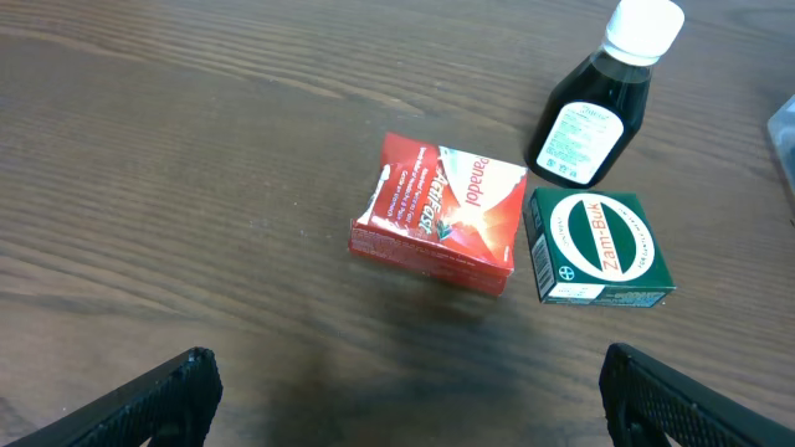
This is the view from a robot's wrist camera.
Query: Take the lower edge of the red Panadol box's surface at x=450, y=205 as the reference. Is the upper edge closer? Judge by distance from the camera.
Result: No
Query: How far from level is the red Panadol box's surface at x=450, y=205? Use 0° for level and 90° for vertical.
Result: 6 deg
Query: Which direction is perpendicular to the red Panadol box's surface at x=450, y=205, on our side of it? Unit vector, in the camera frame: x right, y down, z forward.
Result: (0.09, -0.48, -0.87)
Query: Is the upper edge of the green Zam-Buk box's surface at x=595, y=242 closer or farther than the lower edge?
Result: Farther
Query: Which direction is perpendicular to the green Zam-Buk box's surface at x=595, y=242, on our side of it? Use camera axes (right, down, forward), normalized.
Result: (0.03, -0.54, -0.84)
